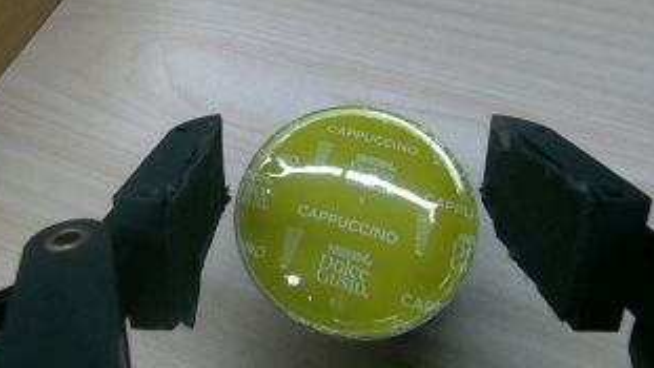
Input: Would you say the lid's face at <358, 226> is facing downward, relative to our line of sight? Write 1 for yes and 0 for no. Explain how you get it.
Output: Normal (right, down, forward): [-0.03, -0.36, -0.93]
Result: 0
